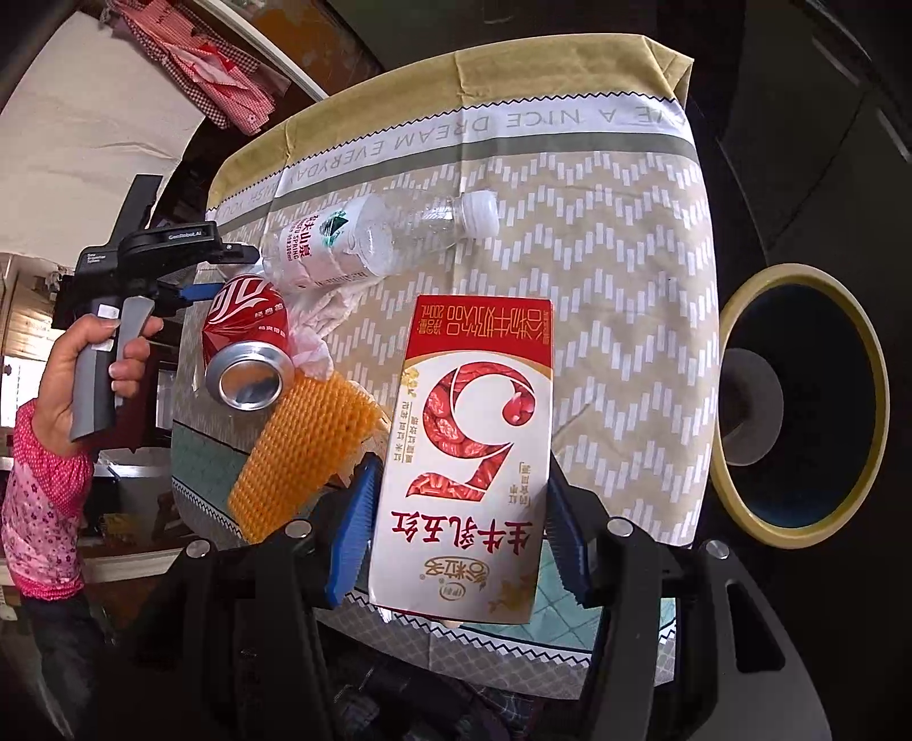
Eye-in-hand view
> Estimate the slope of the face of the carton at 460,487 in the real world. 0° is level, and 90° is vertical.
22 degrees
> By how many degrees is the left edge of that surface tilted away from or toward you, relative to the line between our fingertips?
away by 6 degrees
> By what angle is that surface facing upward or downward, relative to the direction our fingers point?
up by 38 degrees
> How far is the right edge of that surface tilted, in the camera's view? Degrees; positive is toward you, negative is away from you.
4
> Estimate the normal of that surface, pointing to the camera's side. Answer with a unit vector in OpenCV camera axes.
(-0.09, -0.40, -0.91)
